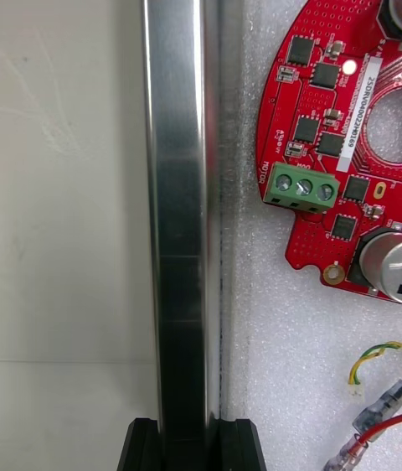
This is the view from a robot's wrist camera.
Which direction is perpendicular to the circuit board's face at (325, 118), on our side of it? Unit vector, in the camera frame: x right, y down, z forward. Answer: (-0.05, 0.12, -0.99)
